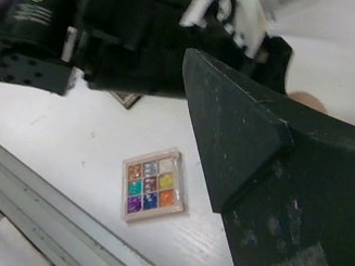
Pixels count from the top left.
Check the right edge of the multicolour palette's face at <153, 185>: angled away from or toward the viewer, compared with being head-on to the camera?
toward
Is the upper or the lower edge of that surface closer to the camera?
lower
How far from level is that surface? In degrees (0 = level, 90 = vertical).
1 deg
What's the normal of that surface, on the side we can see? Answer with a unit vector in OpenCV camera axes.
x=-0.42, y=-0.51, z=-0.75
